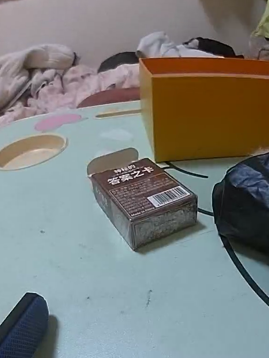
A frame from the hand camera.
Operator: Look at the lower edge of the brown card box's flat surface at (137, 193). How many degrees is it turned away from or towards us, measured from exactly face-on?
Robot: towards us by 53 deg
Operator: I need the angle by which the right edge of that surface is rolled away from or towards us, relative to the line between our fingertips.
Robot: towards us by 3 deg
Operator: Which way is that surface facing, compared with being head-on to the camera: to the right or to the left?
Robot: to the left
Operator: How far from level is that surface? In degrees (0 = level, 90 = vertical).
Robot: 4 deg
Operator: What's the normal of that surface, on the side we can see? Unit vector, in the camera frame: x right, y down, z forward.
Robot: x=-0.11, y=-0.83, z=-0.55
